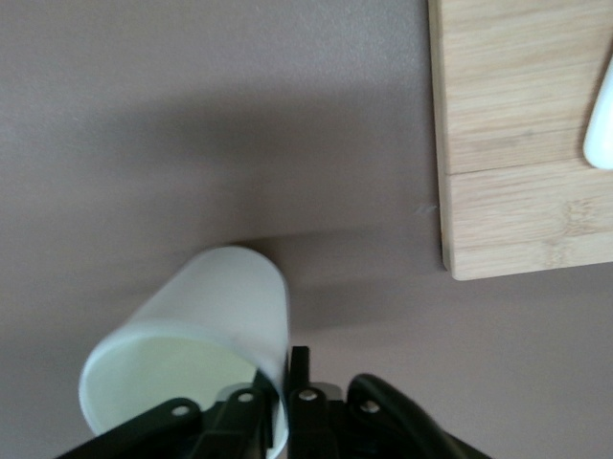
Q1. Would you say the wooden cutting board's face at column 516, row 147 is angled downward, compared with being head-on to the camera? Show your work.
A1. Normal (right, down, forward): [-0.05, 0.34, -0.94]
Result: yes

